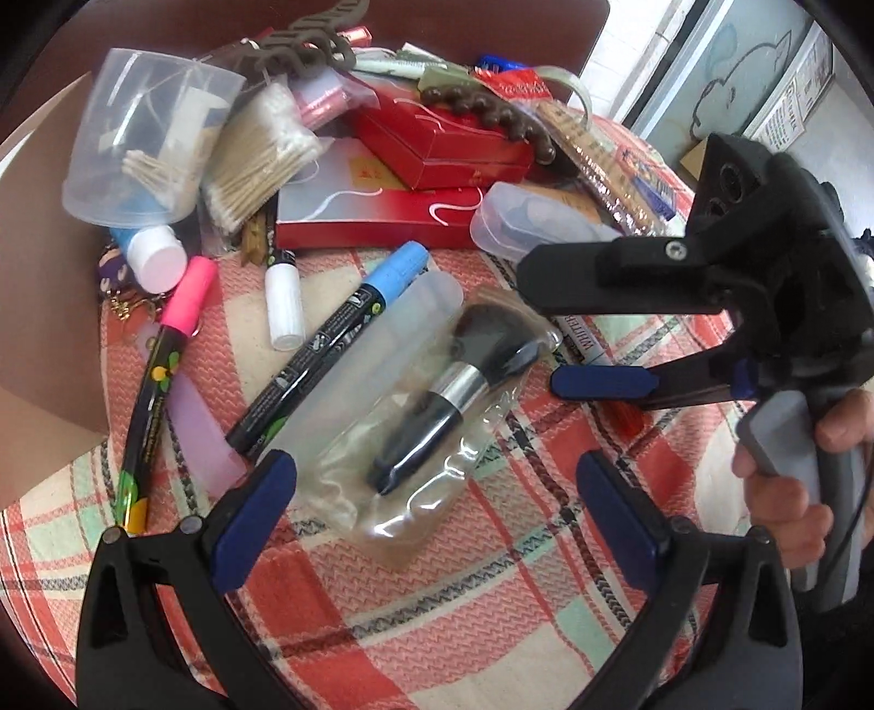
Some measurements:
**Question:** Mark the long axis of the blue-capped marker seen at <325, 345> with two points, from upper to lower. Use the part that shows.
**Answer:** <422, 245> and <237, 453>

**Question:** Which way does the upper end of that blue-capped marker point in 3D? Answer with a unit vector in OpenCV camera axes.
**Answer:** [0.55, -0.73, 0.41]

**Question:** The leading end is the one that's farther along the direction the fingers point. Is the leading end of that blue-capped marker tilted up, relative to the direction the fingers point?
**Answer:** yes

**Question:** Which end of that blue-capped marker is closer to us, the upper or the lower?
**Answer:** lower

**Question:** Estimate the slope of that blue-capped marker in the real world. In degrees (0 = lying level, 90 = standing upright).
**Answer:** 5 deg

